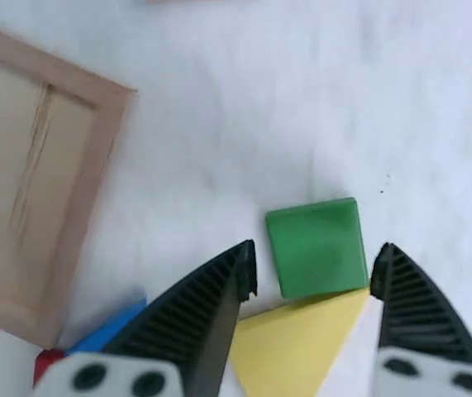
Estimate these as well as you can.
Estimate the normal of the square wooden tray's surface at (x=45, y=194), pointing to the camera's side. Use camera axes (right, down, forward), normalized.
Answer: [-0.18, 0.21, -0.96]
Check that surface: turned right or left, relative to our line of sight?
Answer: left
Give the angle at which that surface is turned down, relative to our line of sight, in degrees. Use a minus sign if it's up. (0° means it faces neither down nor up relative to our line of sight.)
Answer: 15
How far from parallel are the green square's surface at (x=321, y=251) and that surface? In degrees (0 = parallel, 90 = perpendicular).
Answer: 2°
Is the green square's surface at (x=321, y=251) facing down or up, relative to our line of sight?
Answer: down
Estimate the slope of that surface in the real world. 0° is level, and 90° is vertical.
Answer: 2°
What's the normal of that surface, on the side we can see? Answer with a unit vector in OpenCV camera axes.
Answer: [-0.21, 0.22, -0.95]
